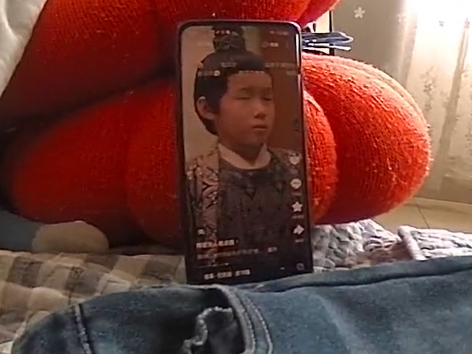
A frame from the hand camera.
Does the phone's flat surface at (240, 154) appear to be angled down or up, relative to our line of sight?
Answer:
Up.
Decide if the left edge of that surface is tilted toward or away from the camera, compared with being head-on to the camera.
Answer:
Toward.
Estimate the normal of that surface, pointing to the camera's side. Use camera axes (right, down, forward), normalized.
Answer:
(0.21, -0.15, -0.97)
